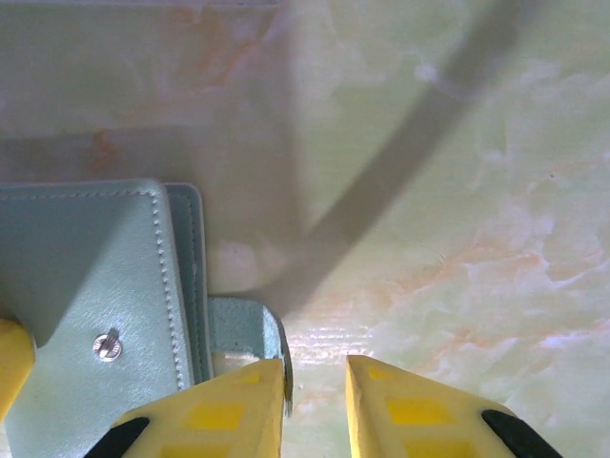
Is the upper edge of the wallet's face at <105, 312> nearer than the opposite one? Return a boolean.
True
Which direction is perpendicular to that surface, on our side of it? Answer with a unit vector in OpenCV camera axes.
x=-0.01, y=0.27, z=-0.96
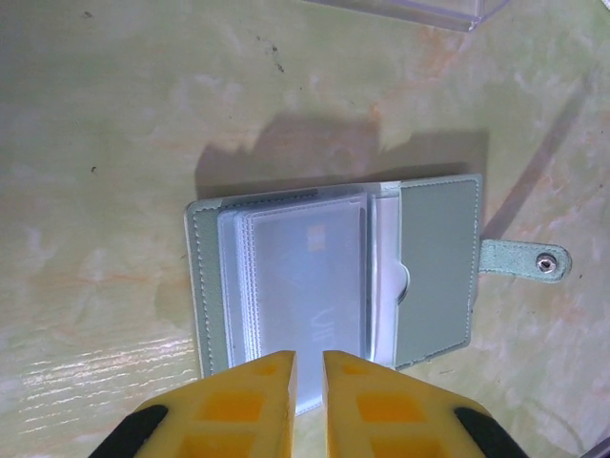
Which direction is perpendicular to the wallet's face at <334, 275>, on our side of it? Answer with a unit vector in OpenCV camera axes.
x=0.51, y=0.19, z=-0.84
